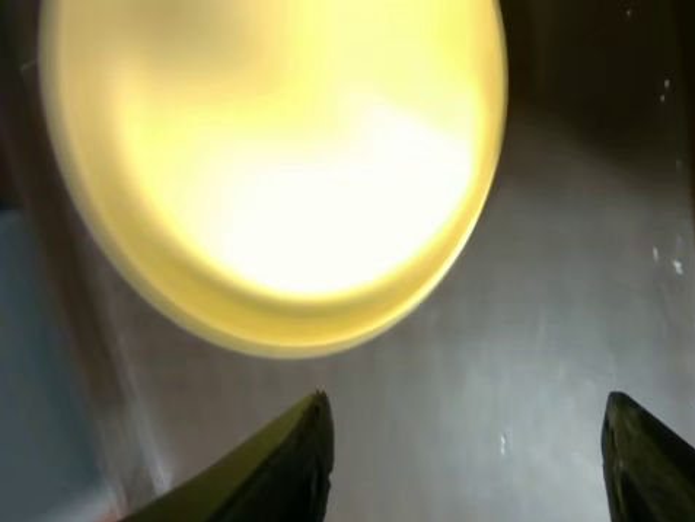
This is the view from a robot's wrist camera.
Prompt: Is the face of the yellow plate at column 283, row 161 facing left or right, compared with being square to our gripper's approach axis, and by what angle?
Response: left by 16°

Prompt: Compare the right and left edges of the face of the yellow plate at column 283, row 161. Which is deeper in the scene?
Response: the left edge

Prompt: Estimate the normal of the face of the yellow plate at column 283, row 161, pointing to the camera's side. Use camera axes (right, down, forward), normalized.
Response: x=-0.49, y=0.23, z=-0.84

